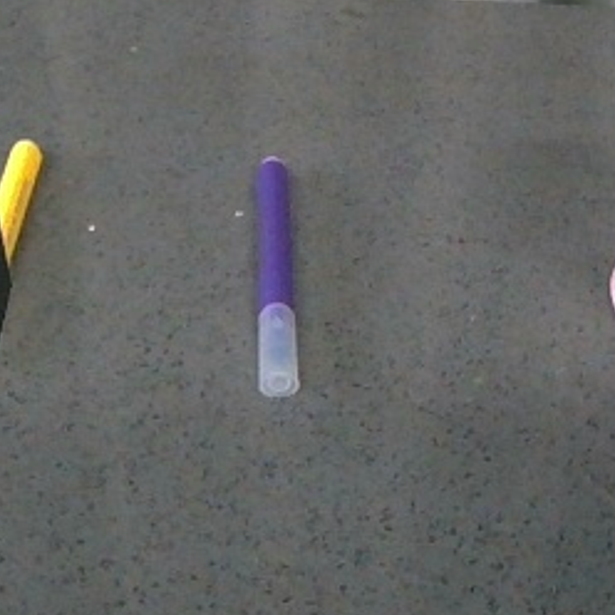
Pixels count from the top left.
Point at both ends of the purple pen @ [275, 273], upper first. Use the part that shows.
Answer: [271, 157] and [278, 396]
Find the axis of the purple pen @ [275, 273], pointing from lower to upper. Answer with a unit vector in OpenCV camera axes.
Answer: [-0.05, -0.69, 0.72]
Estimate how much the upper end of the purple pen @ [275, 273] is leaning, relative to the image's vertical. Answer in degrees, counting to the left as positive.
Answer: 2
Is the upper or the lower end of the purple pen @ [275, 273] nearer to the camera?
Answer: The lower end.
